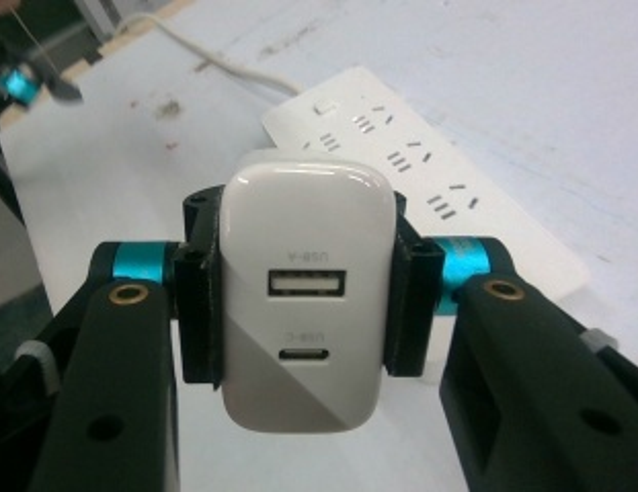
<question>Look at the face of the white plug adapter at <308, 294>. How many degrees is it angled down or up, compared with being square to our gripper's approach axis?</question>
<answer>4° up</answer>
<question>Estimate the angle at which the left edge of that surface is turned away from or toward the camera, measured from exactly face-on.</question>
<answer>5° toward the camera</answer>
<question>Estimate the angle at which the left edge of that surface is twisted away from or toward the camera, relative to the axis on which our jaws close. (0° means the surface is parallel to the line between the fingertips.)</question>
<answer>3° away from the camera</answer>
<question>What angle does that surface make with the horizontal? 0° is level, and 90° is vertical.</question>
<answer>52°</answer>
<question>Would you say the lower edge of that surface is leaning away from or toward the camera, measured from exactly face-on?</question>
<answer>away from the camera</answer>
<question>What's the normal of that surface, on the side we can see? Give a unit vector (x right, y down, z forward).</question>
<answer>(0.10, 0.25, -0.96)</answer>
